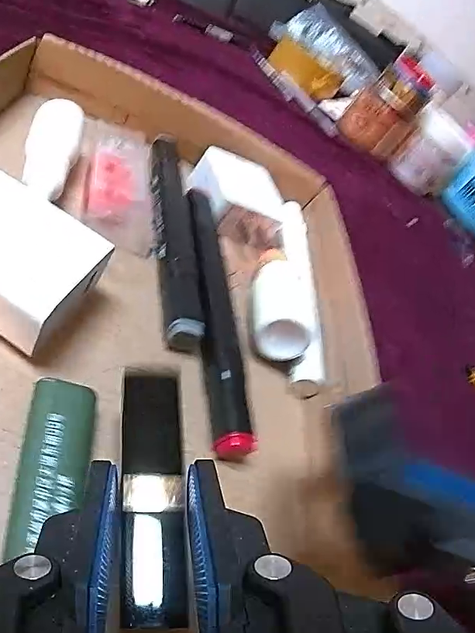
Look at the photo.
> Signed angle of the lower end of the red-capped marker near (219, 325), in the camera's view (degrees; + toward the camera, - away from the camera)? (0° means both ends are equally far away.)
39
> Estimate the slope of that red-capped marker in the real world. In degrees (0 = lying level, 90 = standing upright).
1 deg
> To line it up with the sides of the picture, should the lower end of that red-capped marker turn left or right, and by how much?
turn it left by 8 deg
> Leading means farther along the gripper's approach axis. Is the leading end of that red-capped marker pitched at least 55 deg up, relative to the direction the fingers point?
nope
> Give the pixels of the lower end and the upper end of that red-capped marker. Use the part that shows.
(235, 463) and (198, 188)
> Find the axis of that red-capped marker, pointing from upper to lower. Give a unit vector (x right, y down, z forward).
[0.13, 0.79, -0.59]
